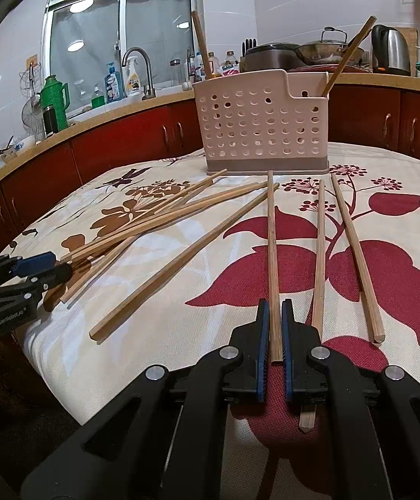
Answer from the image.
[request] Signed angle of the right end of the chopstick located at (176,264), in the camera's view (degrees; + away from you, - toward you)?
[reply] 29
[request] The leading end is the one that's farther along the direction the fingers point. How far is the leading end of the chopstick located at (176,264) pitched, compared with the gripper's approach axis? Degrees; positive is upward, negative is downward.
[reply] 24
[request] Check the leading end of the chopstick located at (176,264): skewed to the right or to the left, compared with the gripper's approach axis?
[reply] Right
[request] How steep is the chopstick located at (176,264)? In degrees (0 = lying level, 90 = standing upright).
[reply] 0°
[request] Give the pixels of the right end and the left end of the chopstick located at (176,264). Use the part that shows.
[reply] (266,193) and (93,340)
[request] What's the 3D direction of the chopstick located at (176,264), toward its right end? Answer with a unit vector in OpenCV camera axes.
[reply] (0.66, -0.55, 0.51)
